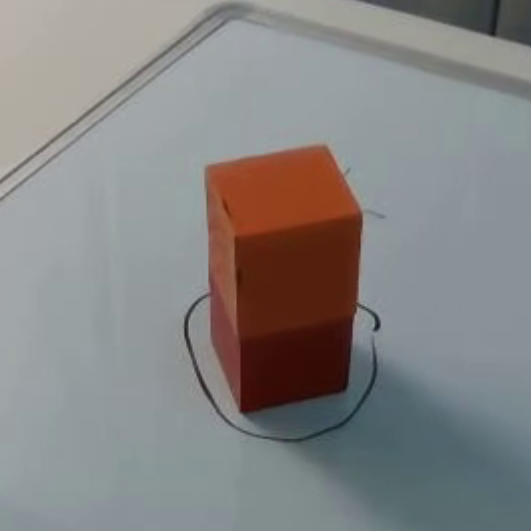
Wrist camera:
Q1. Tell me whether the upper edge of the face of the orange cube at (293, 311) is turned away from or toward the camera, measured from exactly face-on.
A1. Toward

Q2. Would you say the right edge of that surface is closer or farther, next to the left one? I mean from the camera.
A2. Farther

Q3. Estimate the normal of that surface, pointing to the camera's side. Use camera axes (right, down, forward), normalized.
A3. x=0.25, y=0.64, z=-0.73

